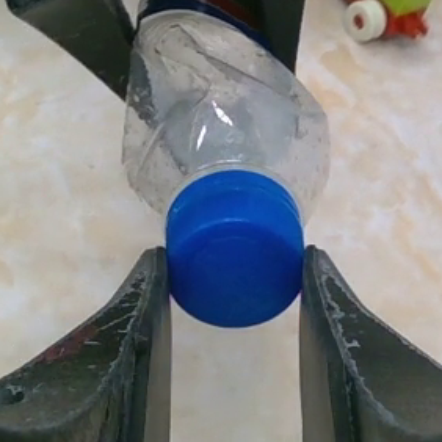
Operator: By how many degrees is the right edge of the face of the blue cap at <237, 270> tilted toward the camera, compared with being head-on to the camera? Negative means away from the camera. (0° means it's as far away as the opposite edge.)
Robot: -1
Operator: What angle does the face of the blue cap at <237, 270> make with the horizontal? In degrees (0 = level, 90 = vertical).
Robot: 62 degrees
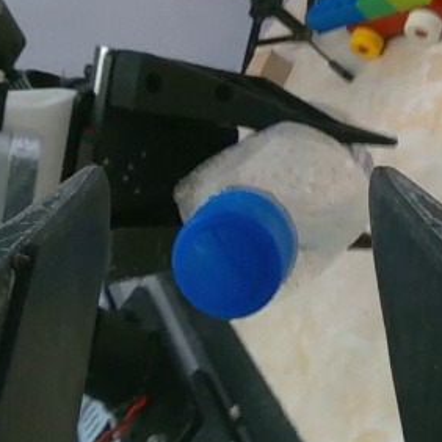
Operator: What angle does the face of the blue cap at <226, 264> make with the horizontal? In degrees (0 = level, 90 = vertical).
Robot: 60 degrees
